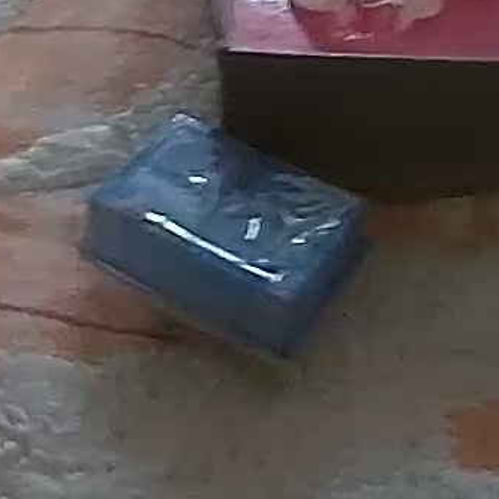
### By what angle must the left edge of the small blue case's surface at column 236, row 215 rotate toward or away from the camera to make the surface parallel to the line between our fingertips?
turn it 3° away from the camera

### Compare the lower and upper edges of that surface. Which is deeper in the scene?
the upper edge

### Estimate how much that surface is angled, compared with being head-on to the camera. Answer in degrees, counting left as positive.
-3

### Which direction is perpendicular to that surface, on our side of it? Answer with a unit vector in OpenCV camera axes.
x=0.04, y=-0.63, z=-0.77

